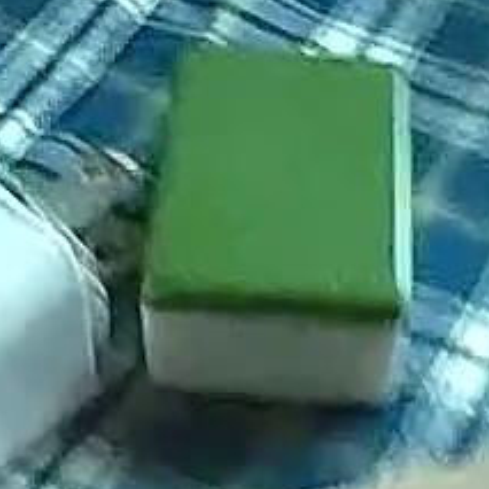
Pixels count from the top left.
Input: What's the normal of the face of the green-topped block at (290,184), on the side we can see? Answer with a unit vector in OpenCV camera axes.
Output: [0.01, -0.62, -0.79]
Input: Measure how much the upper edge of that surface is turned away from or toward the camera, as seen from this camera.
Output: away by 41 degrees
